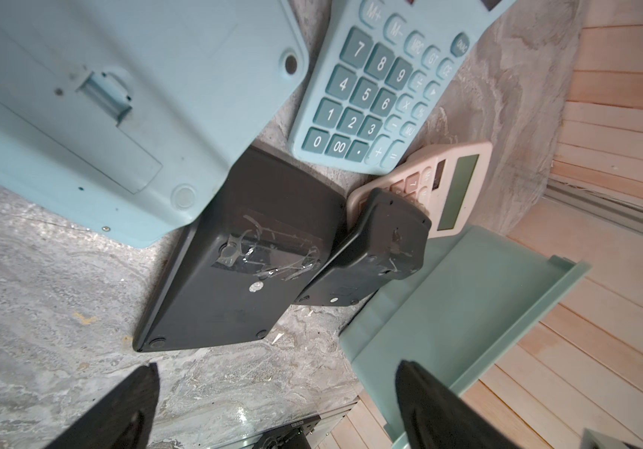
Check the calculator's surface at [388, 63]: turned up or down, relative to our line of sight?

Down.

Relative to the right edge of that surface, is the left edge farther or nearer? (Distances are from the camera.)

Nearer.

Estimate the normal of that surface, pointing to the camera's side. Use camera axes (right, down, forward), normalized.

x=0.55, y=0.63, z=-0.56

